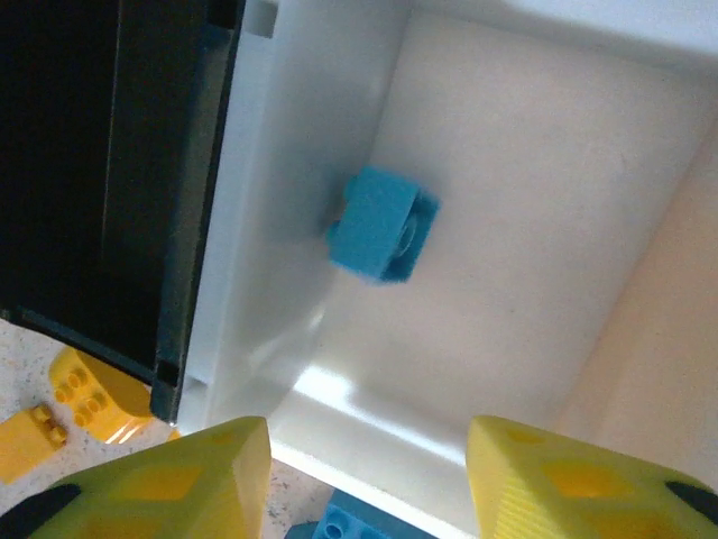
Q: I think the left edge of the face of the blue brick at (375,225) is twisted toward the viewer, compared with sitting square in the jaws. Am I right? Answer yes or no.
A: no
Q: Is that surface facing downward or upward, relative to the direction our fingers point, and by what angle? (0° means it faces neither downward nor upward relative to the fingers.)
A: upward by 18°
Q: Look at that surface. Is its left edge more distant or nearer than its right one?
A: more distant
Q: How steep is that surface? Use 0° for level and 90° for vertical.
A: 10°
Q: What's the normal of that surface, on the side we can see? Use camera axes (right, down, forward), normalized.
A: [-0.23, 0.13, -0.97]
